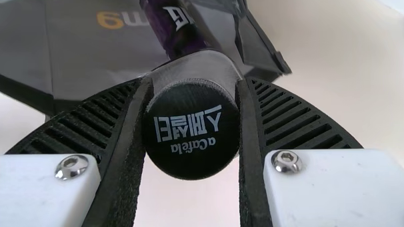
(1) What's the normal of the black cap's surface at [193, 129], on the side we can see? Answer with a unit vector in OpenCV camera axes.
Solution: [-0.03, 0.19, -0.98]
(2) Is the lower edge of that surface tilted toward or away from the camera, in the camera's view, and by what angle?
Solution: Away by 14 degrees.
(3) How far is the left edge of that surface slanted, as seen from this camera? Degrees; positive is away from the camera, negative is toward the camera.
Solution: 3
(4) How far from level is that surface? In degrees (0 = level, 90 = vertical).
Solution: 21 degrees.
